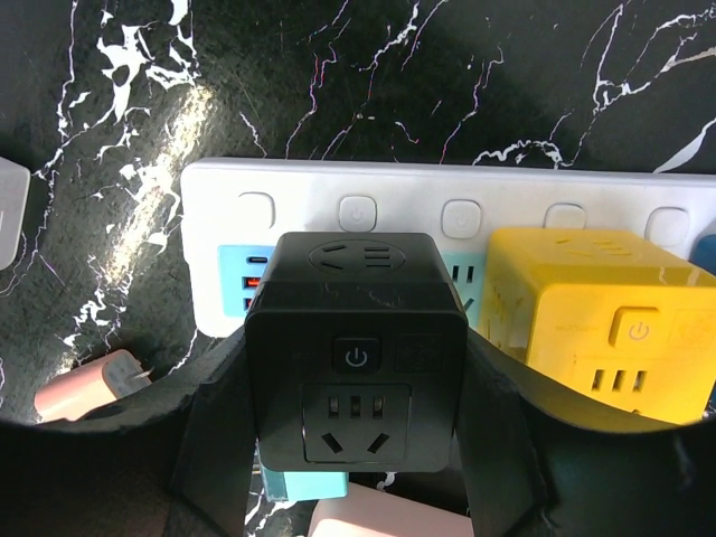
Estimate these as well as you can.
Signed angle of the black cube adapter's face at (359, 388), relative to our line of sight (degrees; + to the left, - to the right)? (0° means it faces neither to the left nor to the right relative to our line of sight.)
-1
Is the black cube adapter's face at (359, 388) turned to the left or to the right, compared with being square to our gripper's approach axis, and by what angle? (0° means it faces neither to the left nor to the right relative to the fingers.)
to the right by 1°
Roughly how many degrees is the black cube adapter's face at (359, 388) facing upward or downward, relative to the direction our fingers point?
upward by 31°
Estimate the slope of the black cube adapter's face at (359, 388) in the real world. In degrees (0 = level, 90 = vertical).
2°
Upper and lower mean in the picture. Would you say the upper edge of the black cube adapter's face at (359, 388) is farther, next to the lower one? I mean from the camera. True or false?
false
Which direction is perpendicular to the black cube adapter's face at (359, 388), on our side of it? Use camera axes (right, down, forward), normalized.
[0.01, 0.32, -0.95]
